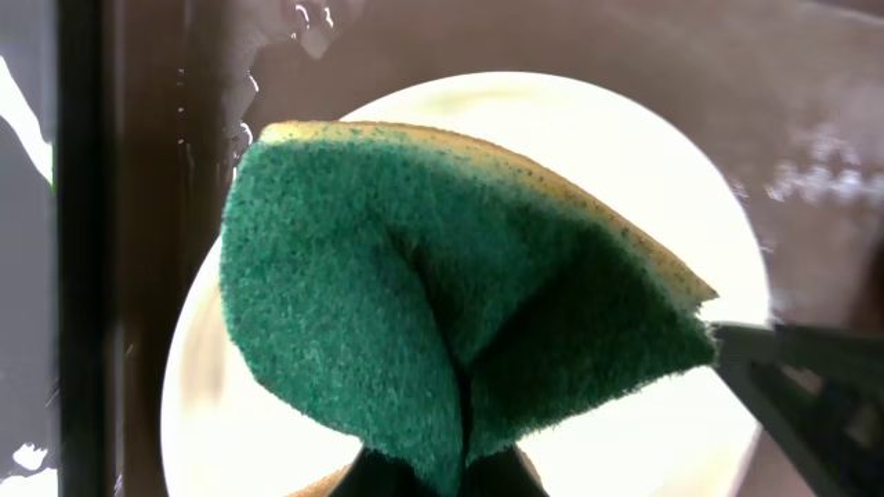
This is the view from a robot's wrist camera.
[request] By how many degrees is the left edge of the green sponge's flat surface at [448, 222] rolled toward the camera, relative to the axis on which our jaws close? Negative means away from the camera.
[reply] -1
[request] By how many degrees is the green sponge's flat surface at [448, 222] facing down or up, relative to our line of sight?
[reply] 0°
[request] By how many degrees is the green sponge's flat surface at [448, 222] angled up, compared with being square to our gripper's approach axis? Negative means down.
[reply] 23
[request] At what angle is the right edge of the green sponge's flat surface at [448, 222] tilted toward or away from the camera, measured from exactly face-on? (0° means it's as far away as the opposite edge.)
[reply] 0°
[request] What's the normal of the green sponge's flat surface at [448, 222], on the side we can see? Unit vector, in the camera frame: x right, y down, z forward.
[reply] [-0.02, 0.05, -1.00]
